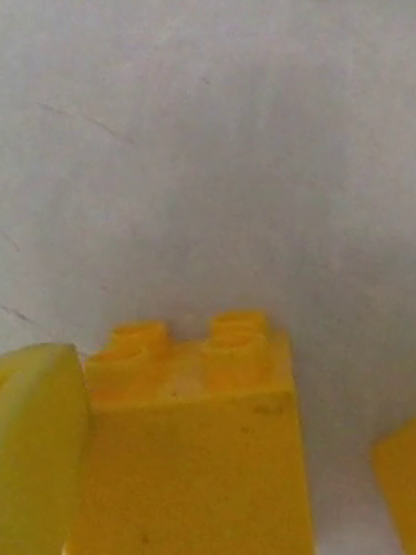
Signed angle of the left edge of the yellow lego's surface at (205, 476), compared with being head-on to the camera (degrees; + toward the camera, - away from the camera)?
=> -5
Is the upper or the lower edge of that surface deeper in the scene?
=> The lower edge.
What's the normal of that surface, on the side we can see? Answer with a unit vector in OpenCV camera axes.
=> (-0.09, 0.22, -0.97)
